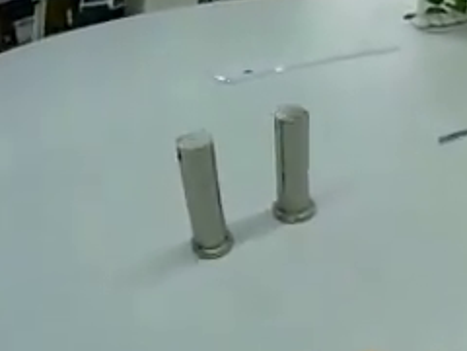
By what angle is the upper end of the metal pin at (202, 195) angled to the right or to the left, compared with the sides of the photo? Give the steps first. Ends: upper (193, 132); lower (215, 257)
Result: left by 10°
